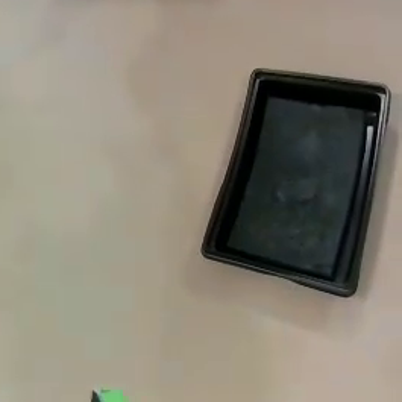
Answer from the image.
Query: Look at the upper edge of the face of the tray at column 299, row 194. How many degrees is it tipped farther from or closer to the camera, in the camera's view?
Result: Farther from the camera by 26°
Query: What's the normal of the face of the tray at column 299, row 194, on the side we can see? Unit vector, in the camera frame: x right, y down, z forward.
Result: (-0.27, -0.43, -0.86)
